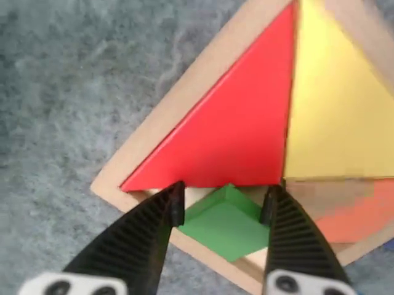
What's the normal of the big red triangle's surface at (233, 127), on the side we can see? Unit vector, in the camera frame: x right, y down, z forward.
x=-0.03, y=0.50, z=-0.87
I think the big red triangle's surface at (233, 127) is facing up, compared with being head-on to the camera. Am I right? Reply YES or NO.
NO
